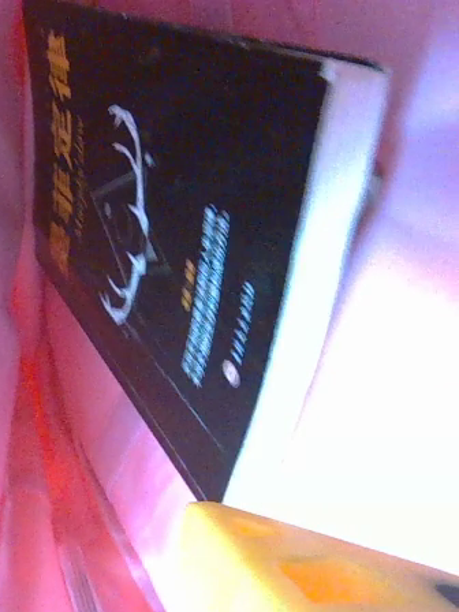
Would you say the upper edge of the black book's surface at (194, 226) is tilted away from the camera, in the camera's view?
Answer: No
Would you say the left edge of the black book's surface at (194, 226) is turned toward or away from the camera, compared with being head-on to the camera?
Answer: Away from the camera
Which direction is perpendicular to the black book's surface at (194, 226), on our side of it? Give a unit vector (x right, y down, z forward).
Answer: x=-0.77, y=0.24, z=-0.59
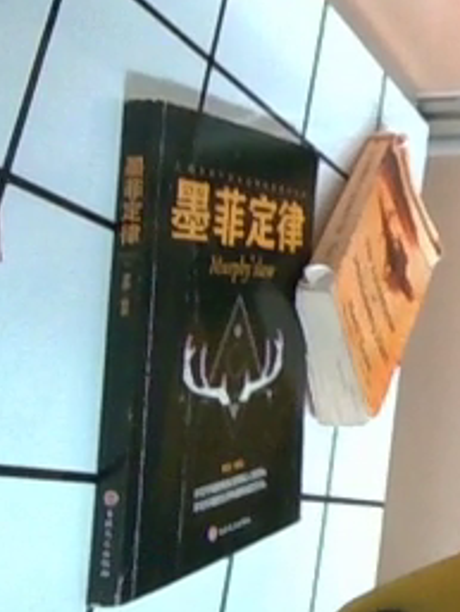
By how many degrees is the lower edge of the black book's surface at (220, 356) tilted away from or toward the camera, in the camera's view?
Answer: 3 degrees away from the camera
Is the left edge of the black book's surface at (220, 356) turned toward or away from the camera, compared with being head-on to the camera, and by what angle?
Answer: 59 degrees toward the camera
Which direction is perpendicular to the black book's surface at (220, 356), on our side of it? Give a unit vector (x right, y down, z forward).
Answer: x=0.86, y=0.01, z=-0.51
